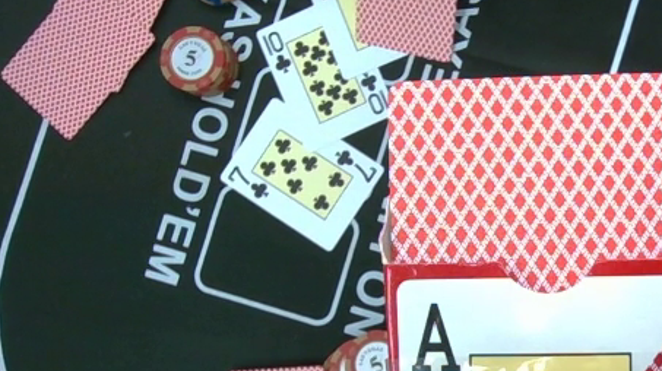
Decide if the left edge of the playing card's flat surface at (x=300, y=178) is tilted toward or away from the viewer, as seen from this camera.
Away from the viewer.
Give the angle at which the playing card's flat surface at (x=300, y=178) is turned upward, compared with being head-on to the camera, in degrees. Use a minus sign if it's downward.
15
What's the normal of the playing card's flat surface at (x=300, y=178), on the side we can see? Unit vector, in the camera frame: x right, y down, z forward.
x=-0.41, y=-0.22, z=-0.89
